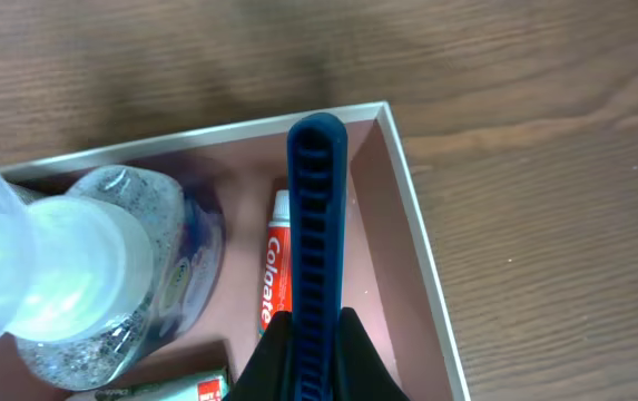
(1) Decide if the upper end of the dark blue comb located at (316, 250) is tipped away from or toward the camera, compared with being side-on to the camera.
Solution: Toward the camera.
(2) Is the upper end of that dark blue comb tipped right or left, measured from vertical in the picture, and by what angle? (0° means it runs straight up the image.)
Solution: 1° right.
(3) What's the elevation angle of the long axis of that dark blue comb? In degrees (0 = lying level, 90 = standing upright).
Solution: 30°.
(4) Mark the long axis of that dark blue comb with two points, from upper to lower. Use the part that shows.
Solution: (317, 114) and (314, 400)
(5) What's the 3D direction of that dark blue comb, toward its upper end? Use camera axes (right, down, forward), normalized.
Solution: [0.01, -0.94, -0.33]
